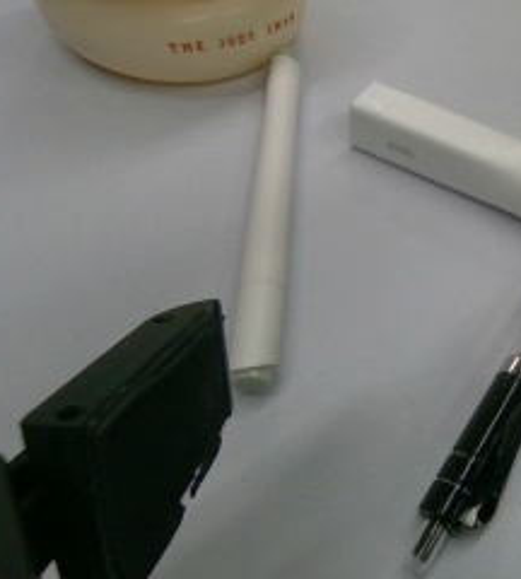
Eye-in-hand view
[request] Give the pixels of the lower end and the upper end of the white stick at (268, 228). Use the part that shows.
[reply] (249, 394) and (288, 54)
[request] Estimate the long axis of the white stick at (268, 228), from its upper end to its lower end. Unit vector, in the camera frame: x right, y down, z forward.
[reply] x=-0.09, y=0.81, z=-0.58
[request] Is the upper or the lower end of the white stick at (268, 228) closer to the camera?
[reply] the lower end
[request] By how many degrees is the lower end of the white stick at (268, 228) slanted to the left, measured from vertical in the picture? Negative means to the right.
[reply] 7
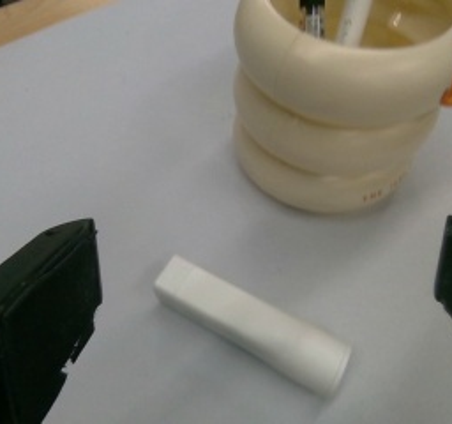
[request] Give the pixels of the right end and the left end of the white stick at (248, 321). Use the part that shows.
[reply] (344, 377) and (160, 270)
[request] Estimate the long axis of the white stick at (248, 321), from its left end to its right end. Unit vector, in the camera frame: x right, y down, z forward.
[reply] x=0.86, y=0.44, z=-0.27
